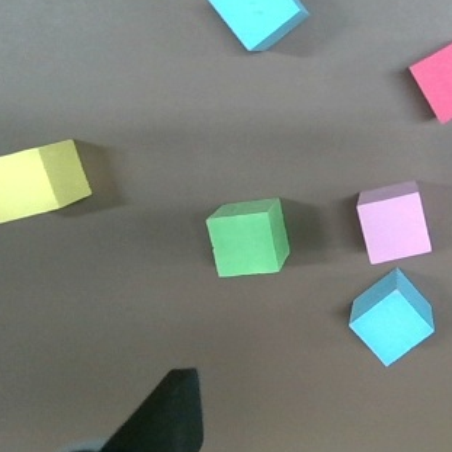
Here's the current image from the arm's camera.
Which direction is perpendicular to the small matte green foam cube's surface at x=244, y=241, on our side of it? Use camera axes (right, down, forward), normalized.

[-0.29, 0.29, -0.91]

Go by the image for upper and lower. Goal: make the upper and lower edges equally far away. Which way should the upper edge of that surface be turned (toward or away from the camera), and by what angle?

turn it away from the camera by 19°

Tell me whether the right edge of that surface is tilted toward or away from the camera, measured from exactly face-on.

toward the camera

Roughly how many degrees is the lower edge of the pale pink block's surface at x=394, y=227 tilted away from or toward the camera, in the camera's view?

away from the camera by 16°

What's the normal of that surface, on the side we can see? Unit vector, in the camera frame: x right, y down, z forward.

[-0.29, 0.27, -0.92]

